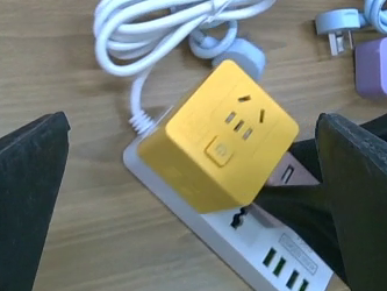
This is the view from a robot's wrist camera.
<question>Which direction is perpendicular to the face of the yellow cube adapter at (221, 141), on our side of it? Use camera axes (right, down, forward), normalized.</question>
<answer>[0.36, -0.18, -0.92]</answer>
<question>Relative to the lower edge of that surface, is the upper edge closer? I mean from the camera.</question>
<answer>No.</answer>
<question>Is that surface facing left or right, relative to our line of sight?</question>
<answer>Right.</answer>
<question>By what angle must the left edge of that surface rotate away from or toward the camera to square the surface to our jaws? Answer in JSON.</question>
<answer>{"turn": "away", "degrees": 23}</answer>
